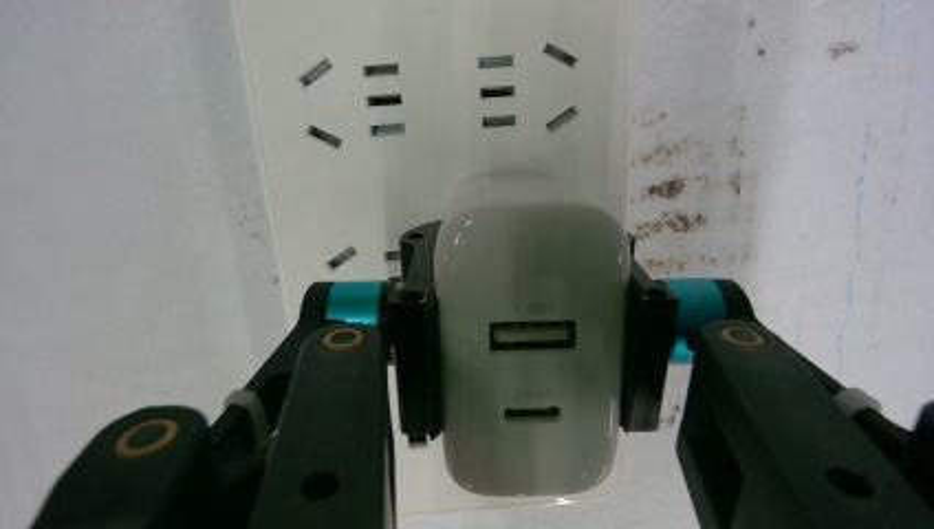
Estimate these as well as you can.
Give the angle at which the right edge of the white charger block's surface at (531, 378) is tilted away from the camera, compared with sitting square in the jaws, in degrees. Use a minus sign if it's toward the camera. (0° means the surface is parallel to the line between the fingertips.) 0
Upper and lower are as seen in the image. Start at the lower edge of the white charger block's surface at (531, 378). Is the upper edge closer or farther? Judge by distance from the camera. closer
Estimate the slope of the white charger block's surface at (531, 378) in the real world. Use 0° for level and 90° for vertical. 4°
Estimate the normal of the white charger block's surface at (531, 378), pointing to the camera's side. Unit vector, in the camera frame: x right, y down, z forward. (0.01, 0.20, -0.98)
